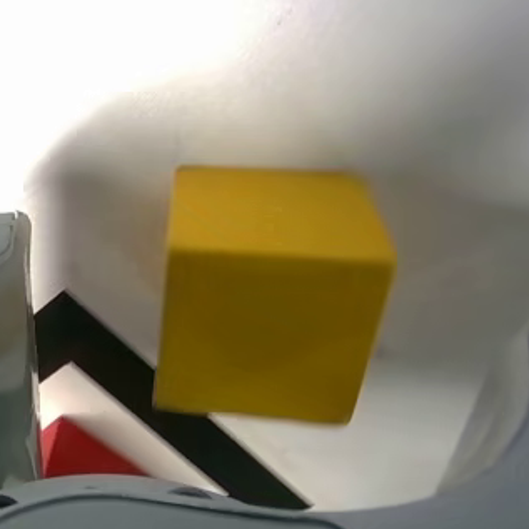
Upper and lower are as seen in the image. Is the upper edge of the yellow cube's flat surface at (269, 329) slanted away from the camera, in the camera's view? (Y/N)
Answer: N
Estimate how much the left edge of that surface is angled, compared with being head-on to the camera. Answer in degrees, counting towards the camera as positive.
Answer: 5
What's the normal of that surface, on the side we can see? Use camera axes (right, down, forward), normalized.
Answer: (0.08, 0.49, -0.87)
